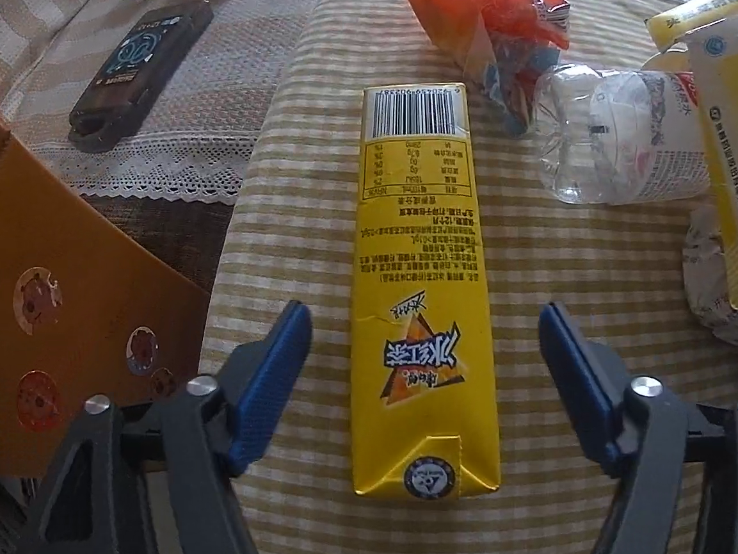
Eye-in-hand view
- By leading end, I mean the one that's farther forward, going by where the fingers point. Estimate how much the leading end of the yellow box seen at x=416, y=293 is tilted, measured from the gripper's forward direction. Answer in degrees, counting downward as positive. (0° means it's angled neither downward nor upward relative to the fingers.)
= -47
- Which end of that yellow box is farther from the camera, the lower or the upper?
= upper
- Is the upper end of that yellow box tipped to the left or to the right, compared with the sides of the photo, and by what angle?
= 0 degrees
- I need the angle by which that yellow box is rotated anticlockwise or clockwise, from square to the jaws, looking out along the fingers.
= anticlockwise by 1 degree
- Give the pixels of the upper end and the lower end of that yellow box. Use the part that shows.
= x=417, y=83 and x=417, y=500
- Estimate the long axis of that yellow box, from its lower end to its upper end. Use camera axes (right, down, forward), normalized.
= [0.05, -0.95, 0.30]
